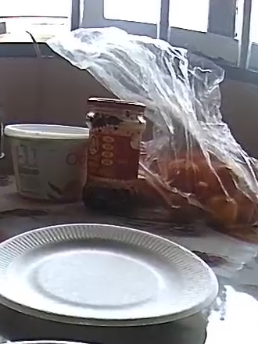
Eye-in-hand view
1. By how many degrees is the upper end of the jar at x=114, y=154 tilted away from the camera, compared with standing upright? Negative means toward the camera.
1
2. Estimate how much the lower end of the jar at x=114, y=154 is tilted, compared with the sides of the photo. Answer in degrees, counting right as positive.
-5
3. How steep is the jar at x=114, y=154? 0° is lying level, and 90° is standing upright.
88 degrees
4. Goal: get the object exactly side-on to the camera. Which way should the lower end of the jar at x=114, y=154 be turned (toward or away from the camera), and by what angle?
turn it 9 degrees toward the camera
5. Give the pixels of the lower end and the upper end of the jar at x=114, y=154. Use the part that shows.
x=108, y=210 and x=119, y=99
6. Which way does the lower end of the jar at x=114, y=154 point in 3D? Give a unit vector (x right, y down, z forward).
[-0.13, 0.97, 0.18]
